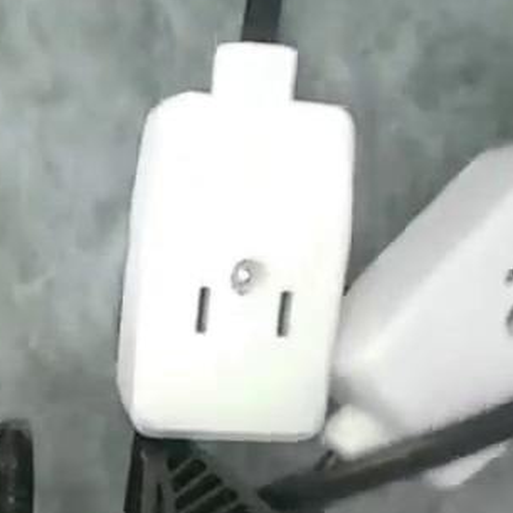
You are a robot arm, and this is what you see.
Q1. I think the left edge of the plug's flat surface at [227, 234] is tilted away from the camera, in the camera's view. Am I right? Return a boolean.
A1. False

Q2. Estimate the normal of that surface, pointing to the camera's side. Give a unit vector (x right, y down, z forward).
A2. (0.28, 0.01, -0.96)

